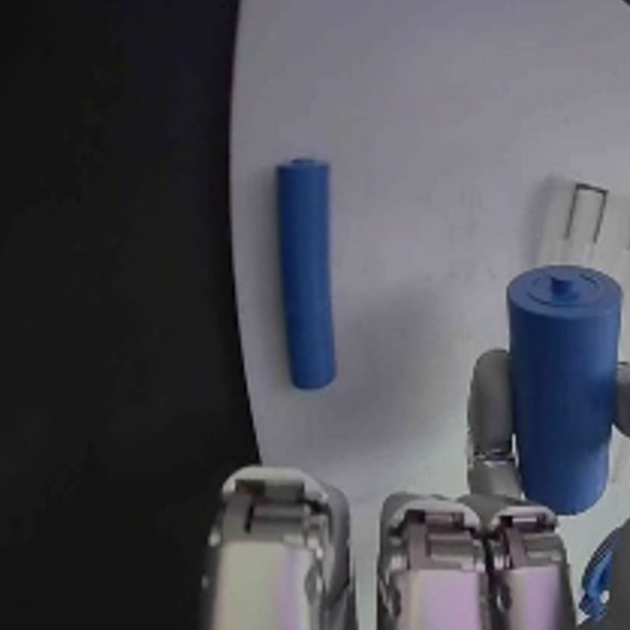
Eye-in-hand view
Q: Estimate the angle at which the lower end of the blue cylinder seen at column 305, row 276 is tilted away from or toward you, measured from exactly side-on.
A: Away by 16°
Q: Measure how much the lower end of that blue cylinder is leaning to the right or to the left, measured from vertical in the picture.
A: Right by 5°
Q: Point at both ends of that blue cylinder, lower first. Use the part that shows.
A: column 318, row 388 and column 299, row 160
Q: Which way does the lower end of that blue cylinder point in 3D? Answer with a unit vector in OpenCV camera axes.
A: [0.13, 0.93, 0.33]
